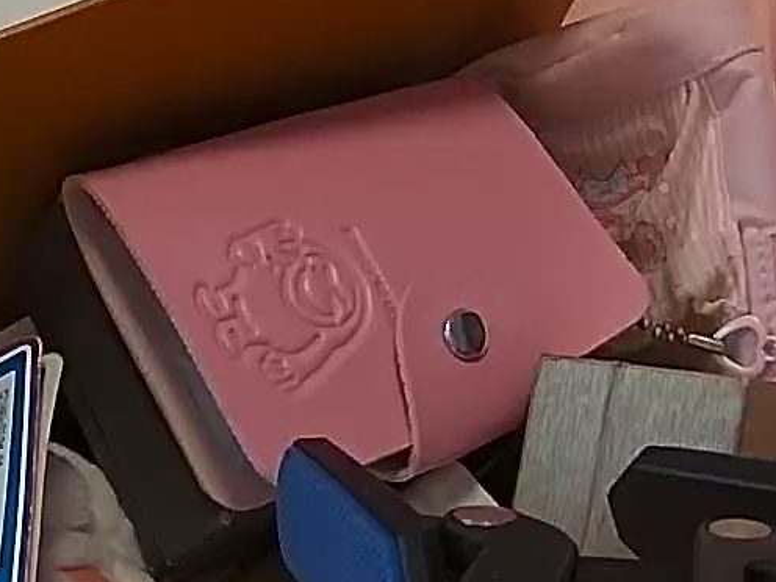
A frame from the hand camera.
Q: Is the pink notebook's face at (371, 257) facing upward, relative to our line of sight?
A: yes
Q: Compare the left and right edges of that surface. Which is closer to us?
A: the left edge
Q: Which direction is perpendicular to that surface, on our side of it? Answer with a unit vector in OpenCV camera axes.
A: x=0.37, y=-0.51, z=-0.78
